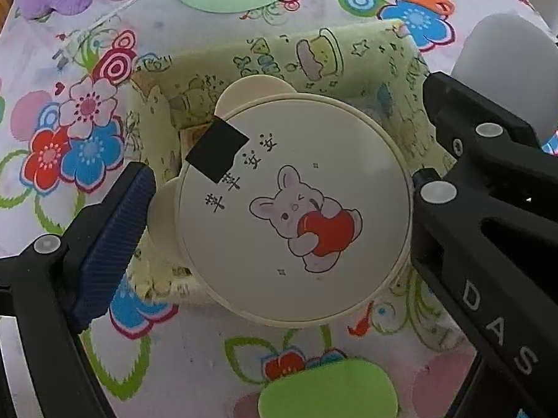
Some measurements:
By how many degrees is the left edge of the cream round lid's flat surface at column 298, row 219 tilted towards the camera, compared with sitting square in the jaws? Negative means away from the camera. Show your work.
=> Normal (right, down, forward): [0.00, -0.08, -1.00]
Line between the fingertips: [1.00, 0.00, 0.01]
Result: -1
